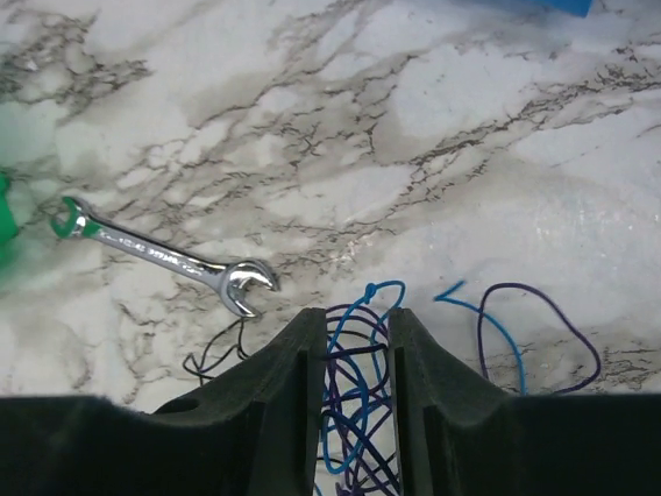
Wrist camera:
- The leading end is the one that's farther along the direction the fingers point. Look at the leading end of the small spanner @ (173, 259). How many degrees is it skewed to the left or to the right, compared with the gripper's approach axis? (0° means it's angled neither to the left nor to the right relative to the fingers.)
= to the left by 66 degrees
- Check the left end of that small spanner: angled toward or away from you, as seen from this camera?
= away from me
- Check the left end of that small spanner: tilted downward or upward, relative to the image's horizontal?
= upward
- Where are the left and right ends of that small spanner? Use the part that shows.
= (54, 213) and (274, 298)
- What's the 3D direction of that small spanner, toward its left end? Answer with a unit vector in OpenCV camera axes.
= [-0.89, -0.30, 0.36]
